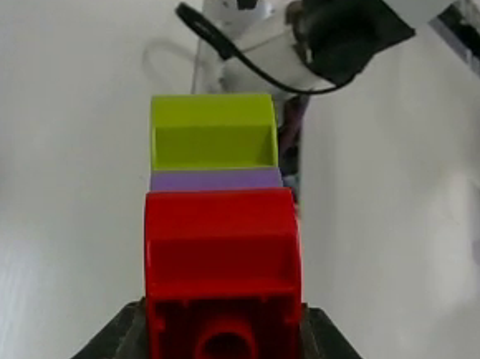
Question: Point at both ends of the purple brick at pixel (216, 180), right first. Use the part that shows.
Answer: (281, 177) and (151, 182)

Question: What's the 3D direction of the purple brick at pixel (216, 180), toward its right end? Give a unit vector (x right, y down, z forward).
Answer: x=0.98, y=-0.03, z=0.20

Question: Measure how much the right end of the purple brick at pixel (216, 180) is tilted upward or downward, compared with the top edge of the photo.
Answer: up by 2°

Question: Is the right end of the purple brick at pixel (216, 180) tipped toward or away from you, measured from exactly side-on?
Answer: away

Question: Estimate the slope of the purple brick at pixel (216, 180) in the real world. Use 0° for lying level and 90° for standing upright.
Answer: 35°

